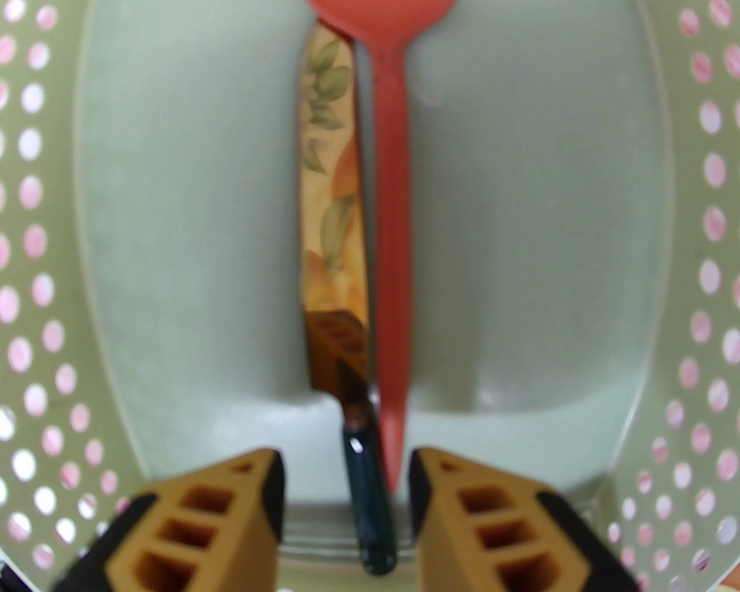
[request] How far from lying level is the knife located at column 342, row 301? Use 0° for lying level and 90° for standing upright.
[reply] 3 degrees
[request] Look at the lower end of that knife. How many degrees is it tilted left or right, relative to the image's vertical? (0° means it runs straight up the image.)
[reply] 7 degrees right
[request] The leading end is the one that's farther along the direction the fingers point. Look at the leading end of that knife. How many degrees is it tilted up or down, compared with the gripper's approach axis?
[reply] 74 degrees up
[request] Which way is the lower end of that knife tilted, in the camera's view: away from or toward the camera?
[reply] Away
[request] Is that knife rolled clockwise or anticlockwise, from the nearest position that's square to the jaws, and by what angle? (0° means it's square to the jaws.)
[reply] 6 degrees anticlockwise
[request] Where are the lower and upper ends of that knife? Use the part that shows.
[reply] column 376, row 575 and column 310, row 22
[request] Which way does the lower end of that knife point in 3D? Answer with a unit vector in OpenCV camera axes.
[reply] x=0.10, y=0.97, z=0.24
